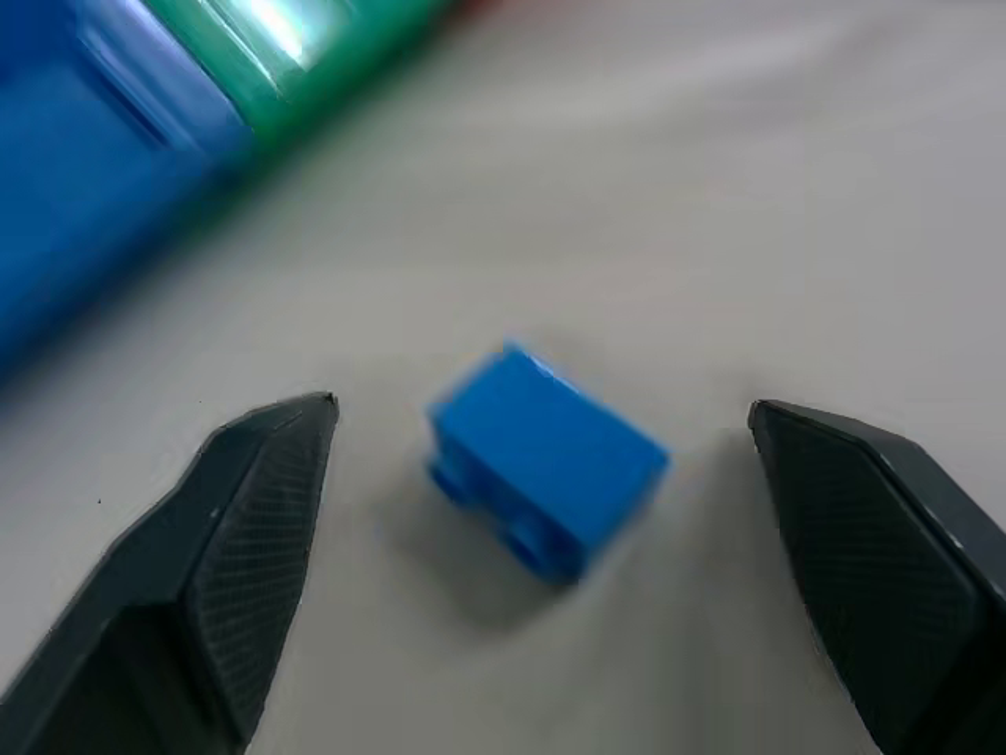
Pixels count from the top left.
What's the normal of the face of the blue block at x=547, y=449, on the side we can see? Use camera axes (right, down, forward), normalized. x=-0.07, y=-0.57, z=-0.82
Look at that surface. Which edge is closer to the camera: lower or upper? lower
